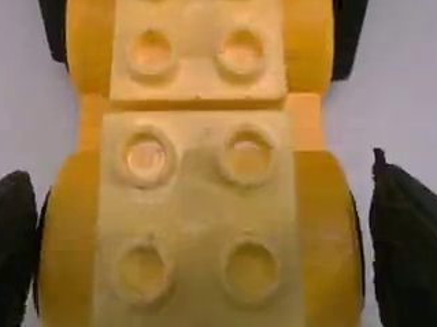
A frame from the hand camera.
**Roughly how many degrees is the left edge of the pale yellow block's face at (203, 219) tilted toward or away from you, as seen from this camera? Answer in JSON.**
{"direction": "toward", "degrees": 1}

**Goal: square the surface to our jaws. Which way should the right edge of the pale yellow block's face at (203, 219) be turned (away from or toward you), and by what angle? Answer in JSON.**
{"turn": "toward", "degrees": 1}

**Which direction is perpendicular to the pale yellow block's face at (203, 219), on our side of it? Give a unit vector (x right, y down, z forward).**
x=0.04, y=-0.10, z=-0.99

